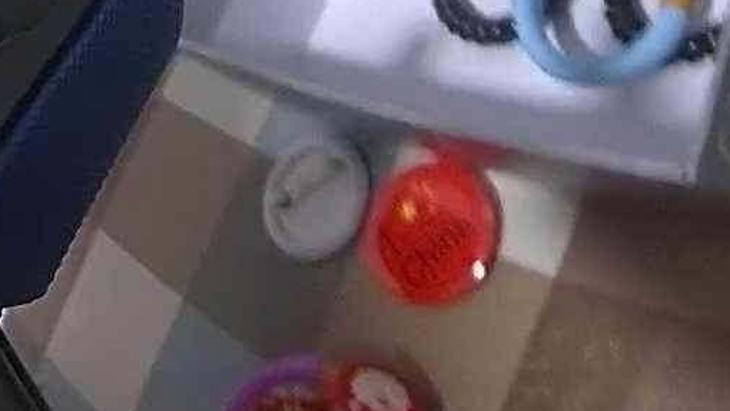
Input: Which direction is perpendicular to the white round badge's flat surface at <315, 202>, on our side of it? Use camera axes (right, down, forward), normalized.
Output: [-0.65, -0.22, -0.73]
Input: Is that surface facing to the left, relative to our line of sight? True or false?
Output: true
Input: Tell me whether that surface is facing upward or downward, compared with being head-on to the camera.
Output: up
